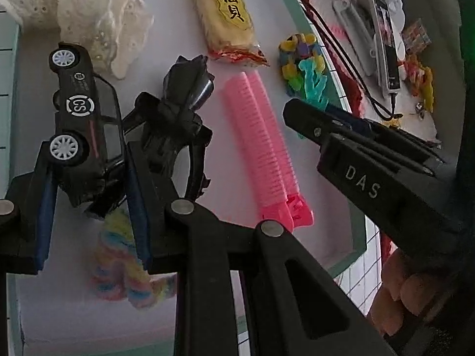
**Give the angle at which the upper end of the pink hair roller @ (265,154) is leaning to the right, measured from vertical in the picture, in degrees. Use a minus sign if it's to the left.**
-18

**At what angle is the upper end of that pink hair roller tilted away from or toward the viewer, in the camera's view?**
2 degrees away from the viewer

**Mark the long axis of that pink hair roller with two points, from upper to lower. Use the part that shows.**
(235,75) and (288,235)

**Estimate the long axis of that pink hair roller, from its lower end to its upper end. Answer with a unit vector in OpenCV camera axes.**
[-0.33, -0.95, -0.01]

